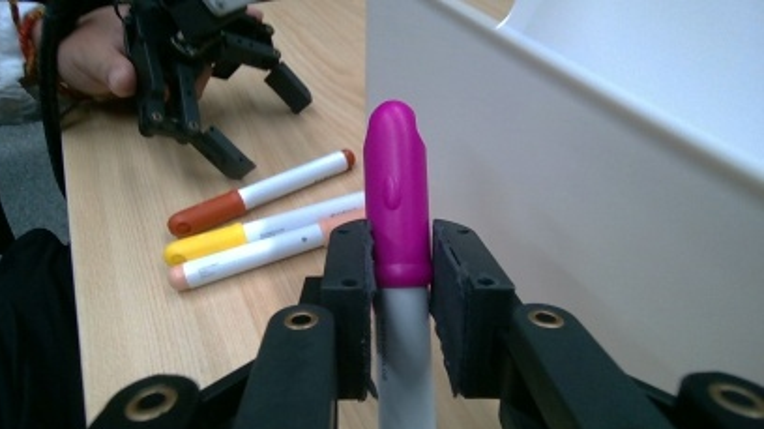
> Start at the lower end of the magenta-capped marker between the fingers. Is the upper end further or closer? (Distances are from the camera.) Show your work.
Ends: upper [392, 101]; lower [403, 288]
Axis, lower to upper (right, down, forward): (-0.05, -0.98, 0.20)
Result: further
